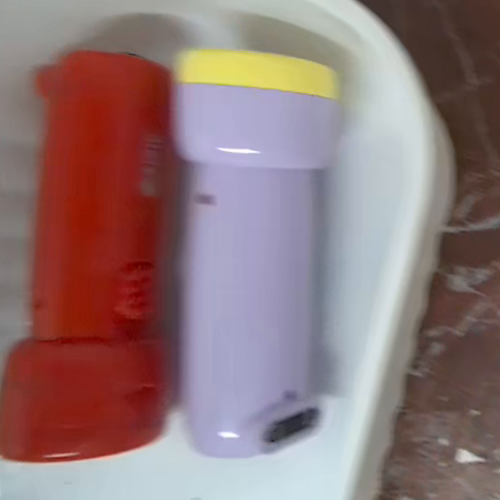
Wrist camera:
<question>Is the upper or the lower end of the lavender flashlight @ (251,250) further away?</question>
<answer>The lower end</answer>
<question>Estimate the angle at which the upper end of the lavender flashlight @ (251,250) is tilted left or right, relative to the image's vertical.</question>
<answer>3° right</answer>
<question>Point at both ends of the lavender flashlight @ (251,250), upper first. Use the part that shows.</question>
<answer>(262,53) and (239,457)</answer>
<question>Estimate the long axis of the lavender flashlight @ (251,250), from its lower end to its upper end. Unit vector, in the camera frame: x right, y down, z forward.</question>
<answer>x=0.03, y=-0.99, z=-0.14</answer>
